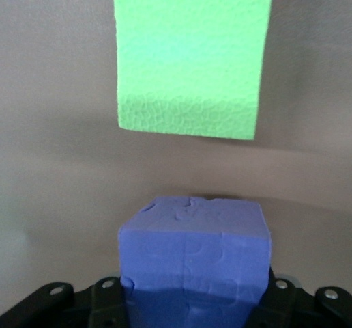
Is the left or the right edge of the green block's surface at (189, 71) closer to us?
right
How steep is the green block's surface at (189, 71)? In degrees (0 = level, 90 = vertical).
1°
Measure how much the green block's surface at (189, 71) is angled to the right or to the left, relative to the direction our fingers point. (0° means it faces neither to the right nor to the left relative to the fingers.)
left by 6°
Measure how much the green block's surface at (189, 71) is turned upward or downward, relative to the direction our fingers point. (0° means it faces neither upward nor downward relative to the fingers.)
down by 15°
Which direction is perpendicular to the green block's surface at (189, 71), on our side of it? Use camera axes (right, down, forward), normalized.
x=-0.26, y=0.33, z=-0.91
